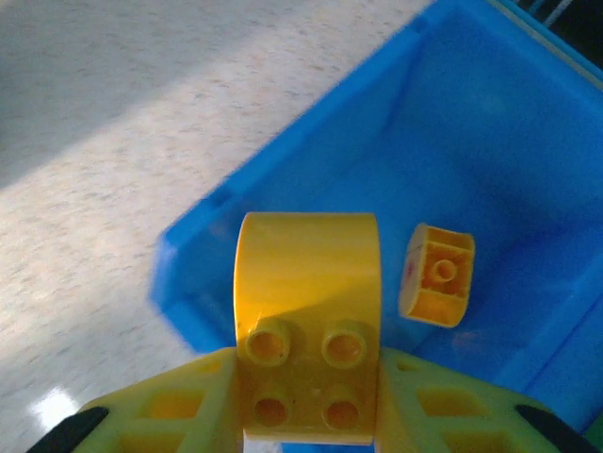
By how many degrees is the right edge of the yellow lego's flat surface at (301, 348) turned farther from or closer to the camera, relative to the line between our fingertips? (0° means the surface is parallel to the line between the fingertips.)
1 deg closer
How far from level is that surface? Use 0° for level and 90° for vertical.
21 deg
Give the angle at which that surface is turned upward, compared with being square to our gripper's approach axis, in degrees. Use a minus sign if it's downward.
19
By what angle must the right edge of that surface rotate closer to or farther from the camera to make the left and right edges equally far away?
turn it 2 deg farther from the camera
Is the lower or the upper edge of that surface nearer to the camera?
upper
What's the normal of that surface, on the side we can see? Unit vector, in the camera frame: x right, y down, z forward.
[-0.03, 0.11, -0.99]
